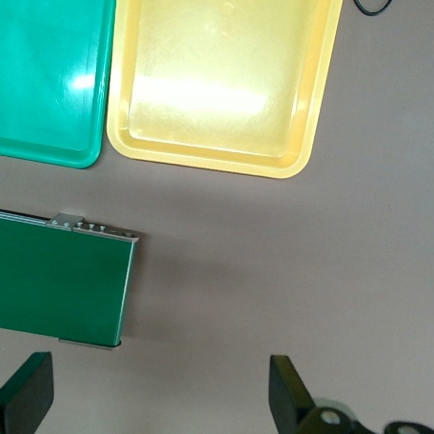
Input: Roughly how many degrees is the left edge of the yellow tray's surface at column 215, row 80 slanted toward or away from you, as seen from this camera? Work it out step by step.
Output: Normal (right, down, forward): [0.09, 0.21, -0.97]
Result: 5° toward me.
